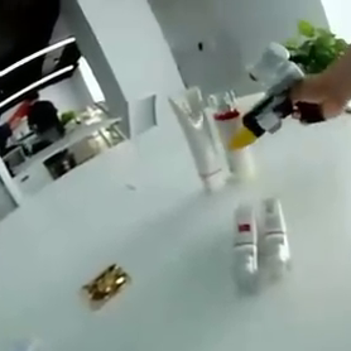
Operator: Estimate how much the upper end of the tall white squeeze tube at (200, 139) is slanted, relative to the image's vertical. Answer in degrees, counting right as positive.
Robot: -20
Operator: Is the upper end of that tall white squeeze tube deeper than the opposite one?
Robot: nope
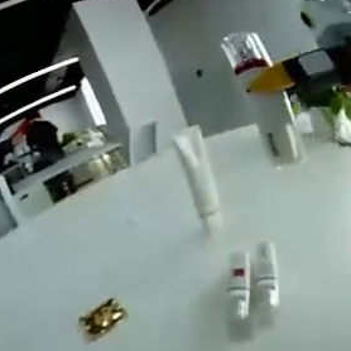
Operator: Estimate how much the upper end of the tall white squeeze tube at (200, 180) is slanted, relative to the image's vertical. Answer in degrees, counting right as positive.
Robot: -17
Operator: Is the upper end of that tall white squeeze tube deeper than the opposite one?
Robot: nope
